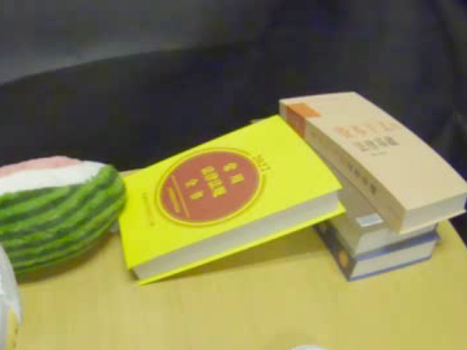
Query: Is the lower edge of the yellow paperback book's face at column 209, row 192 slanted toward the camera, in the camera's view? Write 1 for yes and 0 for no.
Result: 1
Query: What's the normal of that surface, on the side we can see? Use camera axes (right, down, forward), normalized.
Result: [-0.28, -0.70, -0.66]
